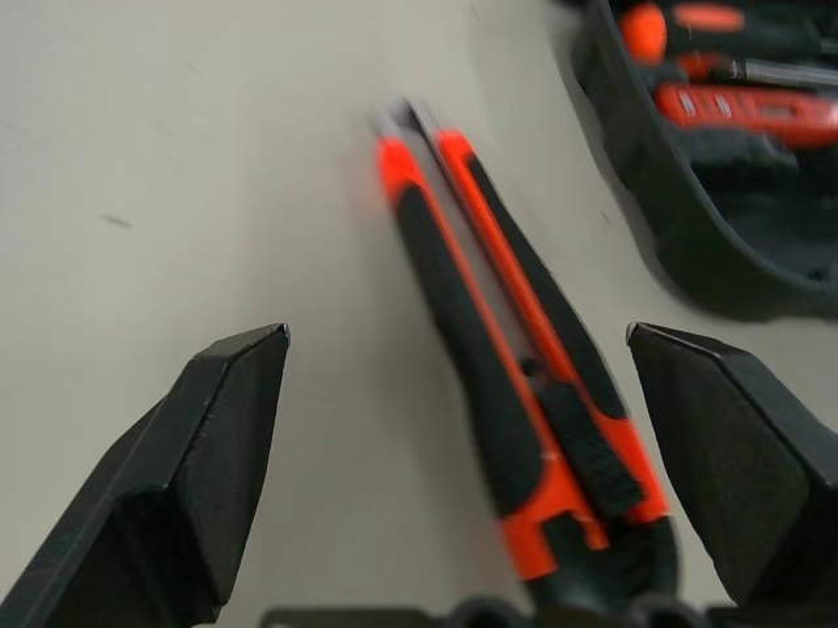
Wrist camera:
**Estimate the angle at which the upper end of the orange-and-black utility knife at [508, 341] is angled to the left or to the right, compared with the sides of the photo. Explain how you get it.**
Ends: upper [404, 101]; lower [622, 609]
Result: To the left by 23 degrees

